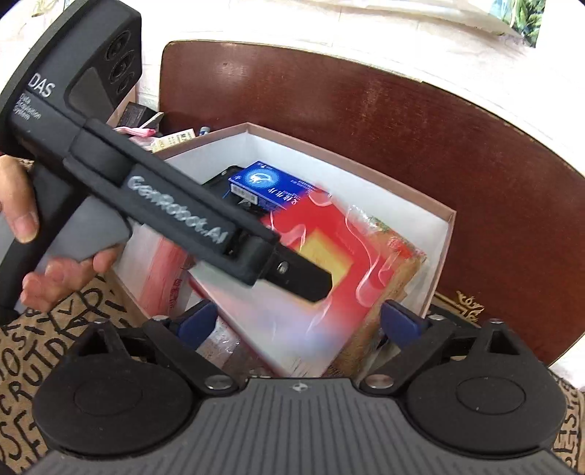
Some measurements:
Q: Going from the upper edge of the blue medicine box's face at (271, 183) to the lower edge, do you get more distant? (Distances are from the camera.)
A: No
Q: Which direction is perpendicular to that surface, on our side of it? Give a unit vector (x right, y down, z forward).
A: (0.08, -0.68, -0.73)
